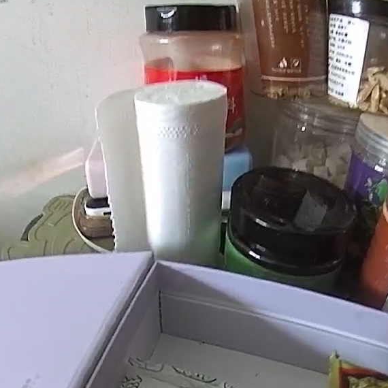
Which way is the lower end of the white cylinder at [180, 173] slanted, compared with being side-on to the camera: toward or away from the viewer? Away.
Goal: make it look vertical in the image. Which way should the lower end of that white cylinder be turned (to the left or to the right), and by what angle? Turn it left by 4 deg.
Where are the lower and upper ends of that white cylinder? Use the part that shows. [187, 266] and [173, 81]
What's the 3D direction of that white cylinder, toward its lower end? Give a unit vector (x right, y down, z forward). [0.04, 0.89, 0.44]
